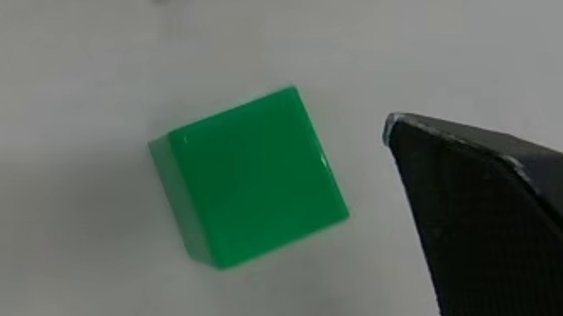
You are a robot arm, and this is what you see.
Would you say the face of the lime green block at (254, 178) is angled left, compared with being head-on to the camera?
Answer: Nope.
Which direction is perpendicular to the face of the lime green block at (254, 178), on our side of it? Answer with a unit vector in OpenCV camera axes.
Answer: (0.25, -0.14, -0.96)
